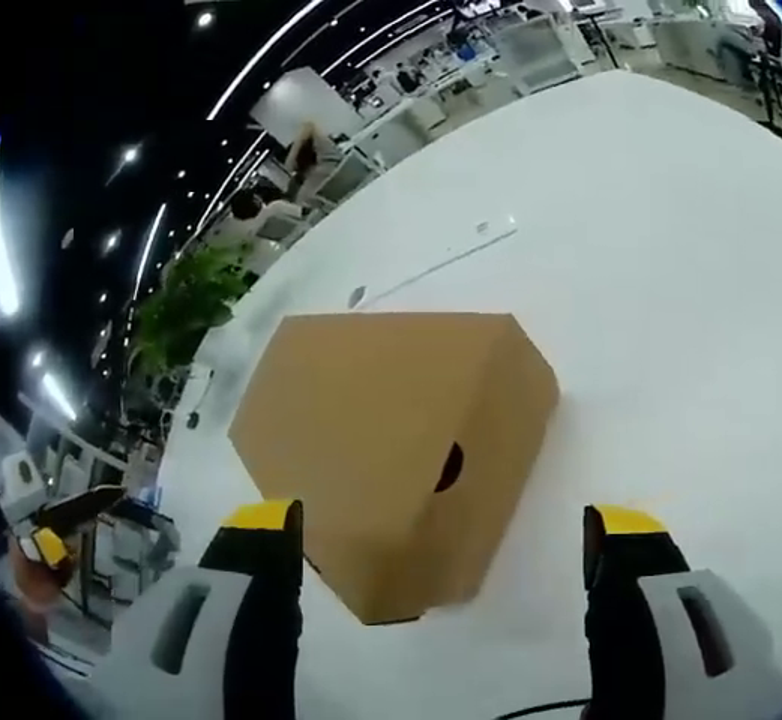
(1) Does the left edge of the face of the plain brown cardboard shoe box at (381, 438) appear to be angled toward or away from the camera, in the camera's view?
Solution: away
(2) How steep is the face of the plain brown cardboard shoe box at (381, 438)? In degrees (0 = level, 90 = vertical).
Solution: 2°
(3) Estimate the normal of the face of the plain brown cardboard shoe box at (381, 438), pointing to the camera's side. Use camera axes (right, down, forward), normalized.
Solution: (-0.65, -0.51, -0.57)
